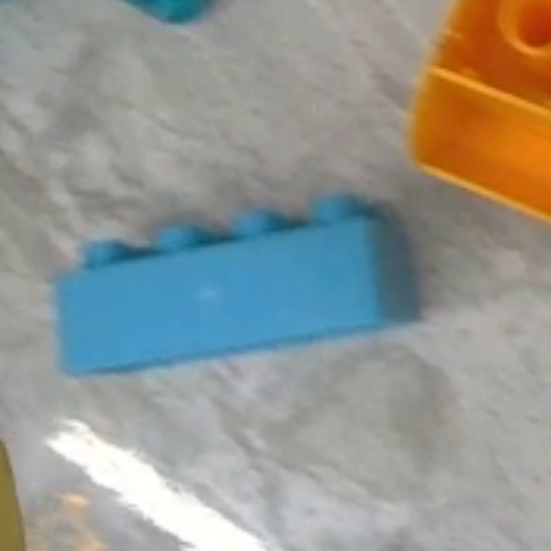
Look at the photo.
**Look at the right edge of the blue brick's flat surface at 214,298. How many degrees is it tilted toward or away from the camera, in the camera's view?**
toward by 22 degrees

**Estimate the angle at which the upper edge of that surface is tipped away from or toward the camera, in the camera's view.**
0 degrees

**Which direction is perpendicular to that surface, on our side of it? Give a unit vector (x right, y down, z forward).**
x=-0.33, y=-0.01, z=-0.94

